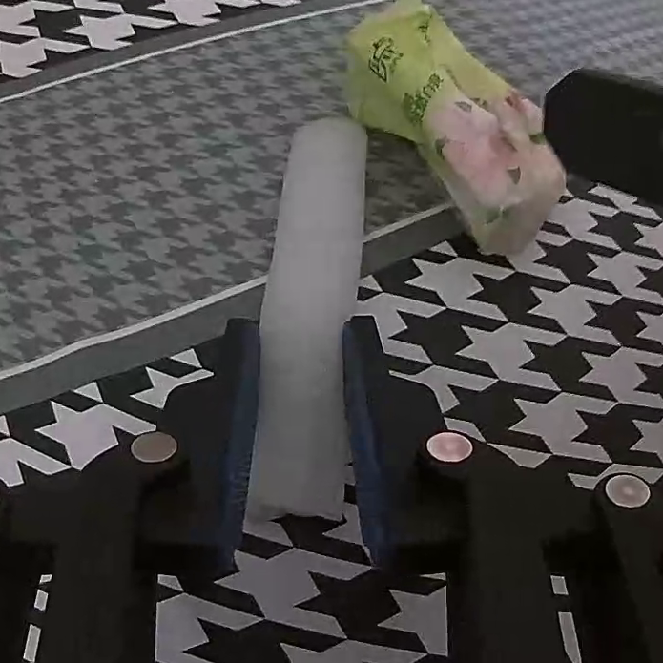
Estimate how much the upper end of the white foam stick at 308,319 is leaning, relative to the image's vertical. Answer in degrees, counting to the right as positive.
6
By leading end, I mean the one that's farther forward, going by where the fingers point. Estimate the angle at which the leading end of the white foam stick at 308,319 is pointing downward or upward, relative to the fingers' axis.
37° up
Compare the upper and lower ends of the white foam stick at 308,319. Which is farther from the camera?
Upper
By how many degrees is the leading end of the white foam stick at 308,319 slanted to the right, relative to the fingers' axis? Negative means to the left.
8
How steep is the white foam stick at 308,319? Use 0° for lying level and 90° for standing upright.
4°
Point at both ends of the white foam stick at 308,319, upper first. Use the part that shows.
329,117 and 285,520
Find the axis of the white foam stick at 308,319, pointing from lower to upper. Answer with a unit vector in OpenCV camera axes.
x=0.08, y=-0.91, z=0.40
